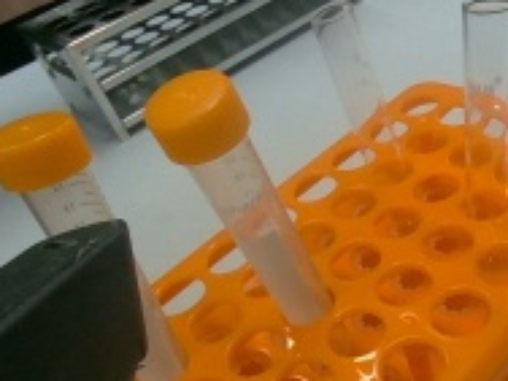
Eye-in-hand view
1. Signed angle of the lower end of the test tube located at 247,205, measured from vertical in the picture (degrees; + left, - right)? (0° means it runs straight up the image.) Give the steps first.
Ends: lower 314,321; upper 174,79
Result: -30
